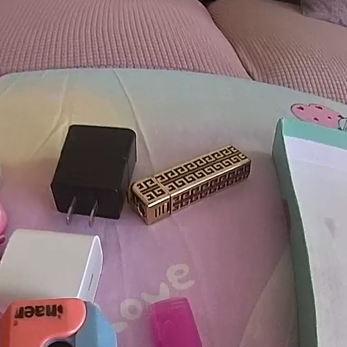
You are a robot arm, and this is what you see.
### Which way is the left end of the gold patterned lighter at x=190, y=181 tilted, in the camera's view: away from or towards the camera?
towards the camera

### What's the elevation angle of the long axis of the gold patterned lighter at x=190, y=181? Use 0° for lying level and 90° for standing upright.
3°

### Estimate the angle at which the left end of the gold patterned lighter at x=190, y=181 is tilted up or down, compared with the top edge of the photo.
down by 25°

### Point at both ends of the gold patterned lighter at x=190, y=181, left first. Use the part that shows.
x=132, y=209 and x=248, y=155

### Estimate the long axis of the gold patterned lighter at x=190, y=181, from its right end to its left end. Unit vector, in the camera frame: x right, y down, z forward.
[-0.80, 0.37, -0.48]

